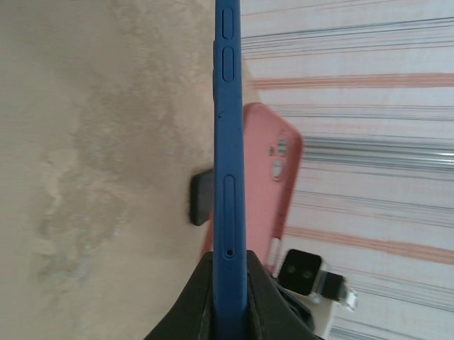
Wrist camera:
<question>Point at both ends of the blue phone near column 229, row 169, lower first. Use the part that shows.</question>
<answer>column 229, row 339 and column 229, row 0</answer>
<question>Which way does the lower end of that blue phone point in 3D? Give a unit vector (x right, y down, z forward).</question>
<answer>[0.00, 0.97, -0.24]</answer>
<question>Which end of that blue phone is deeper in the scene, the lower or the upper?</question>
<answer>Upper</answer>
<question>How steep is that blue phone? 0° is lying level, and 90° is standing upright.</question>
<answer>10 degrees</answer>
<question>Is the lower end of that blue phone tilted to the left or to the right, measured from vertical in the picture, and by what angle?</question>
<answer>0 degrees</answer>
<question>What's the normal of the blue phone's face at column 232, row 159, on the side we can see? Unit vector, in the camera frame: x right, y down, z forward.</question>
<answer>[0.05, -0.23, -0.97]</answer>
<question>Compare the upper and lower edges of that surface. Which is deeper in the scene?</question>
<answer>Upper</answer>
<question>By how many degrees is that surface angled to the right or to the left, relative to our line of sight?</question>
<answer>4 degrees right</answer>
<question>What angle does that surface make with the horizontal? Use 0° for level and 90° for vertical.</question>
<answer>68 degrees</answer>
